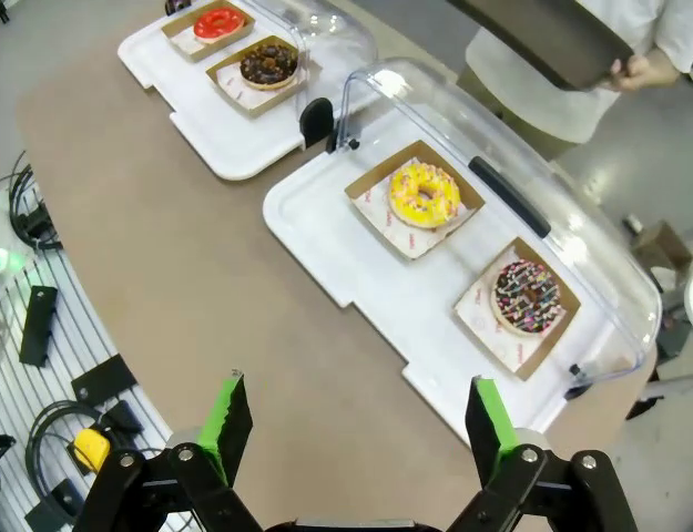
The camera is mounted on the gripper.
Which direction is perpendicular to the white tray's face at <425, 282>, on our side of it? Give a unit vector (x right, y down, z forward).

x=0.06, y=-0.35, z=-0.93

